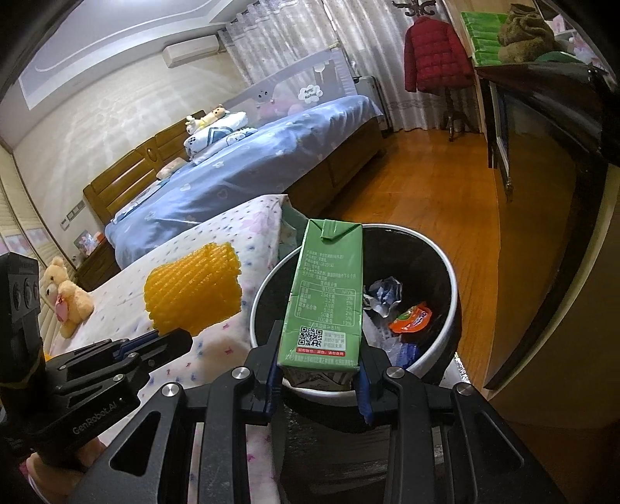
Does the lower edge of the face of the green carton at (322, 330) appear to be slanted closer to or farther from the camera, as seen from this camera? Closer
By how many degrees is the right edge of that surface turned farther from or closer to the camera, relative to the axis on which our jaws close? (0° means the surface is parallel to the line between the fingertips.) Farther by 5°
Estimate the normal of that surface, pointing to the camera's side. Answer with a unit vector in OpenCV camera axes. [0.08, -0.72, -0.69]
